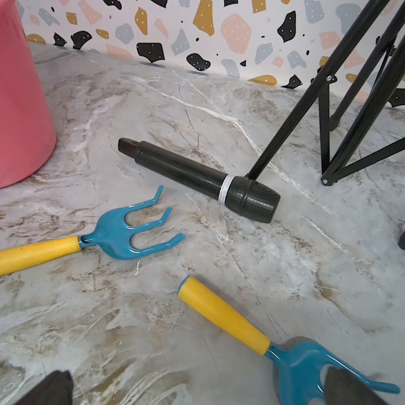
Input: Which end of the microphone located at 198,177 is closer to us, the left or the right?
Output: The right end
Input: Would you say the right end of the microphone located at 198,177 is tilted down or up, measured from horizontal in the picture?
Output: Down
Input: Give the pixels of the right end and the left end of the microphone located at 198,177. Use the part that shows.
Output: 275,211 and 118,141
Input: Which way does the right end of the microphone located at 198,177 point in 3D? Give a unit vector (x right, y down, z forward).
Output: (0.86, 0.38, -0.34)
